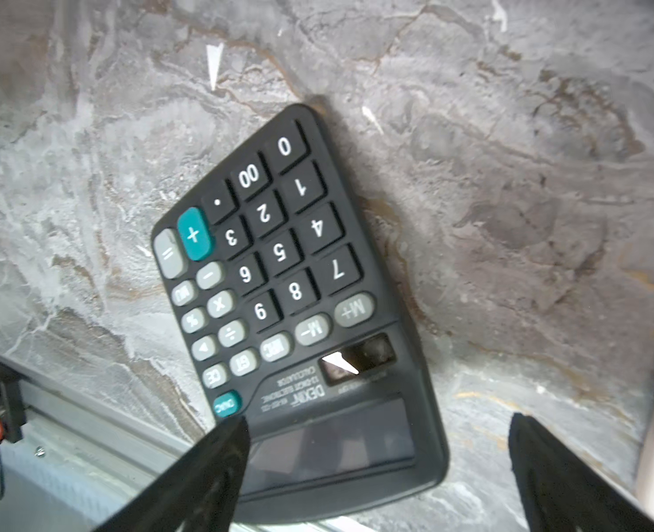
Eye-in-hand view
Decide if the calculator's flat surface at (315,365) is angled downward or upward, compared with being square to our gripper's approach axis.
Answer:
Up
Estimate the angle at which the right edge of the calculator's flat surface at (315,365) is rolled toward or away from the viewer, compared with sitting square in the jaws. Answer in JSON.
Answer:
{"direction": "toward", "degrees": 18}
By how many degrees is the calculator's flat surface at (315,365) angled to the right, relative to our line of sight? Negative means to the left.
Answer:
-32
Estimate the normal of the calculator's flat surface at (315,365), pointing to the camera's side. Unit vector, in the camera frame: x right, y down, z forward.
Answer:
x=-0.48, y=0.05, z=-0.88
